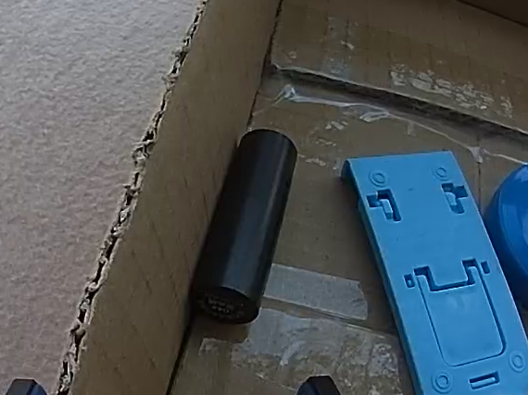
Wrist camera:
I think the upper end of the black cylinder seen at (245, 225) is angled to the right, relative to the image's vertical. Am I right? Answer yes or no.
yes
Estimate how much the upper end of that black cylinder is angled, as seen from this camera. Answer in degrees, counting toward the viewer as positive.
-35
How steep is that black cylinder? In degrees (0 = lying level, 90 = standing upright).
2°
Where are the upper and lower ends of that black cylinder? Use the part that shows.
(268, 129) and (221, 321)
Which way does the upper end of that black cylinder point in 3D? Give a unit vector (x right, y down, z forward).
x=0.18, y=-0.78, z=0.60
